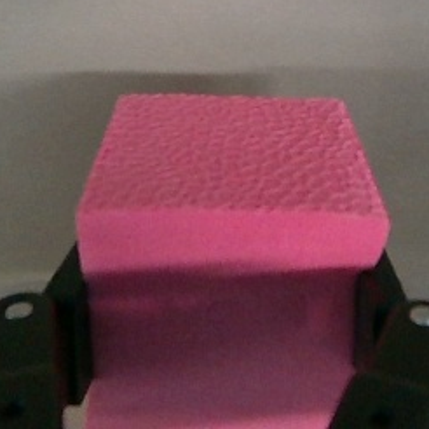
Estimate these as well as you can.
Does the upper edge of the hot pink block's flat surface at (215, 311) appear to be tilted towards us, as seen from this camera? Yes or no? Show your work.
Normal (right, down, forward): x=0.01, y=0.53, z=-0.85
Result: Yes.
